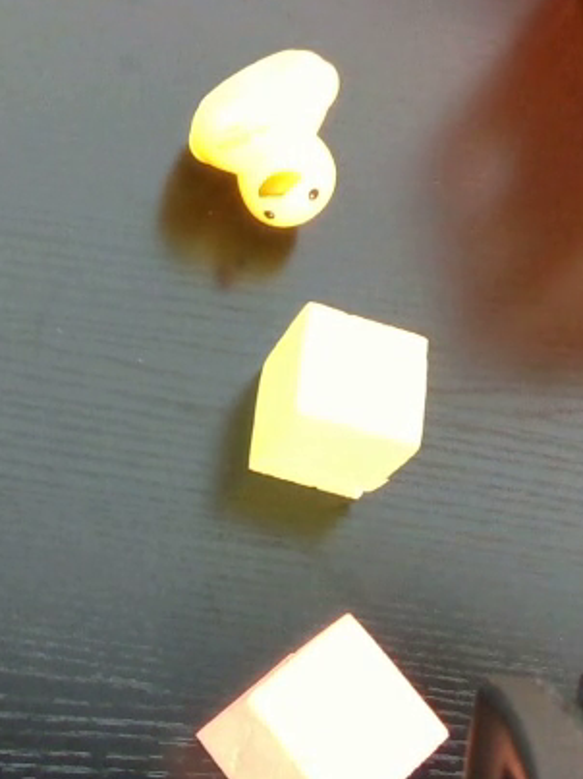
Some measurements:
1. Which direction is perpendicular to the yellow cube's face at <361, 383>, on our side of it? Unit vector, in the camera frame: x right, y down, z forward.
x=0.37, y=-0.52, z=-0.77
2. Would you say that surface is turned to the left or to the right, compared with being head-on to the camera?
To the right.
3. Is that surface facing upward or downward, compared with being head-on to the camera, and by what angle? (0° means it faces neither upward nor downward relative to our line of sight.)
Upward by 35°.
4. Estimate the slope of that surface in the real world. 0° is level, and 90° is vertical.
1°.
